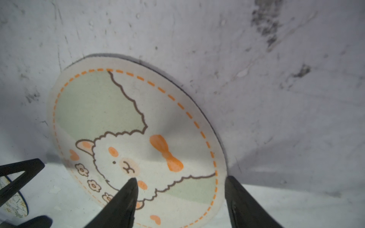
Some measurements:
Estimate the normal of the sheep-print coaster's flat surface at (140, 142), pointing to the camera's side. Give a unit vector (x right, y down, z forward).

x=-0.25, y=0.39, z=-0.89

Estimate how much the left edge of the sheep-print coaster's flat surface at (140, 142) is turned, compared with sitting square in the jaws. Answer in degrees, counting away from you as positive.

15

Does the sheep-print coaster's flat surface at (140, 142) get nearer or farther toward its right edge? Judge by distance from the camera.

nearer

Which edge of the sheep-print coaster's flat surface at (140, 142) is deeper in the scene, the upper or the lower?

lower

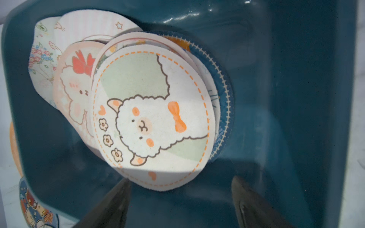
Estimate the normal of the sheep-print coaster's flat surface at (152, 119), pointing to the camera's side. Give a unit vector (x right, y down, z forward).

x=-0.26, y=0.20, z=-0.94

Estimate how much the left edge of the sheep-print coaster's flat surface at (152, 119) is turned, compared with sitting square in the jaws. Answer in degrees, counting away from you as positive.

16

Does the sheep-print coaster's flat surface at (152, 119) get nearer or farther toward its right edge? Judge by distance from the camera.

nearer

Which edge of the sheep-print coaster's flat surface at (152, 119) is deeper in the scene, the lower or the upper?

lower

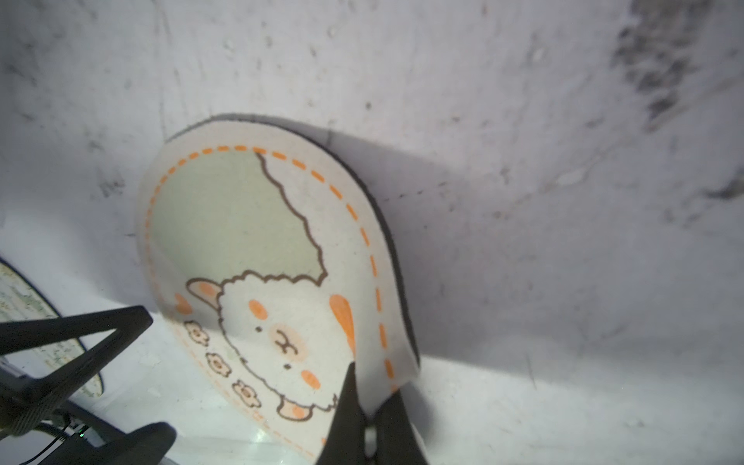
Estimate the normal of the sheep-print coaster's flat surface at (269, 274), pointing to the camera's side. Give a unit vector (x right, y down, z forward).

x=-0.35, y=0.41, z=-0.84

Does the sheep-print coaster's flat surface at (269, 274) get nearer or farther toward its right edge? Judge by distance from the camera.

nearer

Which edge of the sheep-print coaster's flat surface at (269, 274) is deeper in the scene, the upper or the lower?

lower

